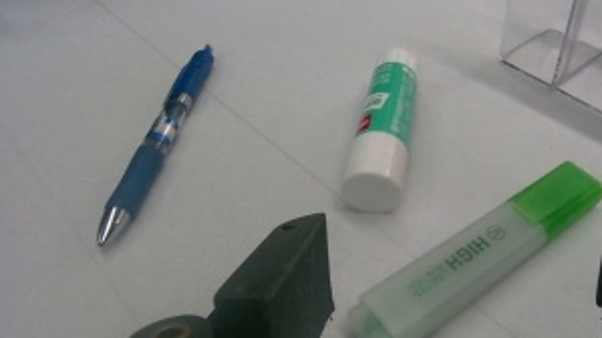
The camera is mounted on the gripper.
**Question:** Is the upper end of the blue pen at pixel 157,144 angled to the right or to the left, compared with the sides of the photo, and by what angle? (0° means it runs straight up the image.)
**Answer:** 28° right.

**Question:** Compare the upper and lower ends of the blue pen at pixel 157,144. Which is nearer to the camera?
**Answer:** Lower.

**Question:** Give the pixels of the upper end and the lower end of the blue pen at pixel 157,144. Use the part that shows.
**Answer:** 208,46 and 103,247

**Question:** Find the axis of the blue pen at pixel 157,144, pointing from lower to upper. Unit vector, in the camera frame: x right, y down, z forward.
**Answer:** [0.15, -0.70, 0.69]

